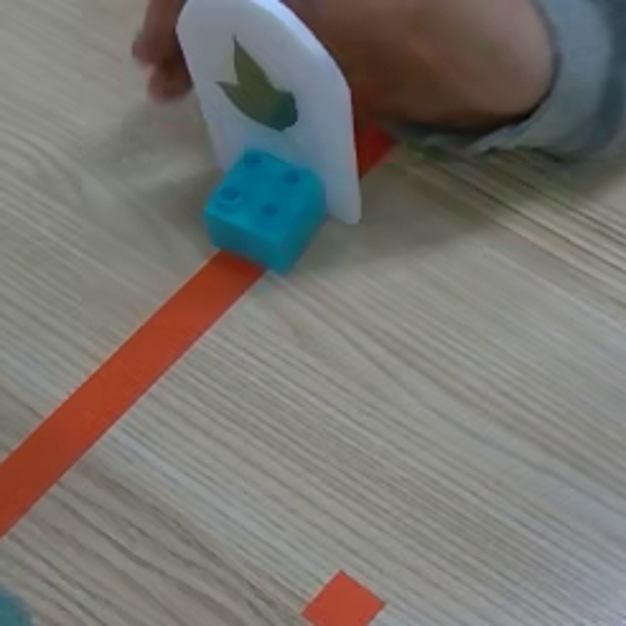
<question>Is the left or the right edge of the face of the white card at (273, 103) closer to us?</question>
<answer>right</answer>
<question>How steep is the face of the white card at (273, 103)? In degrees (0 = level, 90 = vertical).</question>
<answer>84°</answer>
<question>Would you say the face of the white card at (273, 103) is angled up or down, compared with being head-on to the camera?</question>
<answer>down</answer>
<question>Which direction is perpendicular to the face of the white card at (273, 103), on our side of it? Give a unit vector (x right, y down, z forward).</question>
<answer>(-0.44, 0.78, -0.44)</answer>
